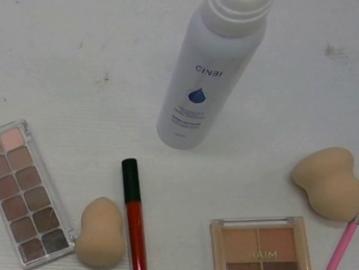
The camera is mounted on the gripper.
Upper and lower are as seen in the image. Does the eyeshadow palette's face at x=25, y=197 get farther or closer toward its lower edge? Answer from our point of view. Closer
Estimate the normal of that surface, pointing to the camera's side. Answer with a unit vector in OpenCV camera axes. x=0.17, y=-0.47, z=-0.86
